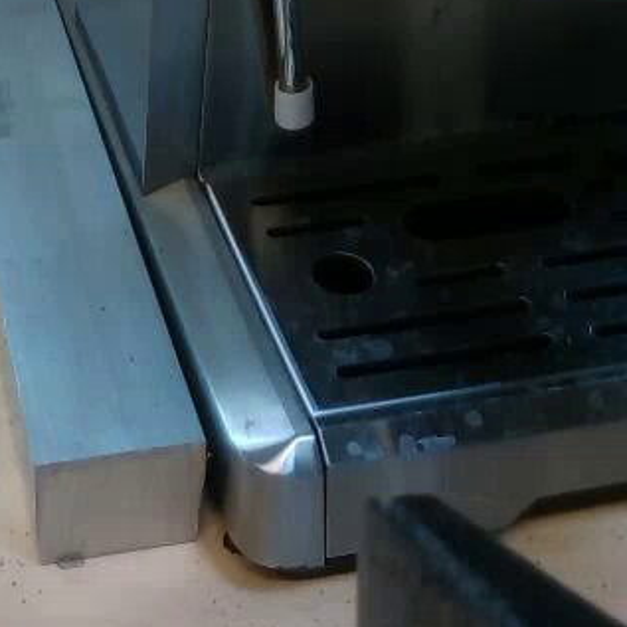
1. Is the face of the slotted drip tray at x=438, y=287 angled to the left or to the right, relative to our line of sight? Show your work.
Normal (right, down, forward): [0.14, -0.69, -0.71]
Result: To the right.
